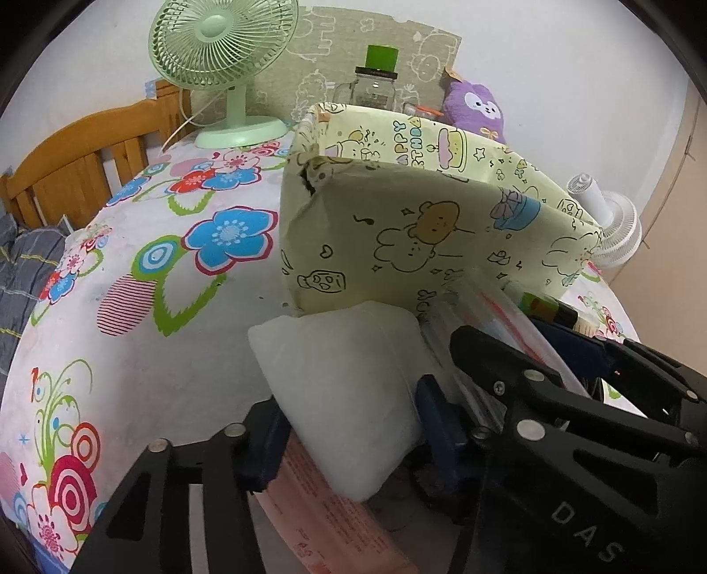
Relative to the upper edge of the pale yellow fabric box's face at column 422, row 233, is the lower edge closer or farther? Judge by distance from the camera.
farther
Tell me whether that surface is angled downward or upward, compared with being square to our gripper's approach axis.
down
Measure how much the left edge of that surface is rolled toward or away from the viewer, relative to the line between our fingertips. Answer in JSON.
{"direction": "toward", "degrees": 6}
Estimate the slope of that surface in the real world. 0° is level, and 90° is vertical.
88 degrees
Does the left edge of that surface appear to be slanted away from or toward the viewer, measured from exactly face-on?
toward
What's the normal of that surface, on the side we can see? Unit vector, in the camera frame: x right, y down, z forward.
x=0.10, y=0.76, z=-0.64
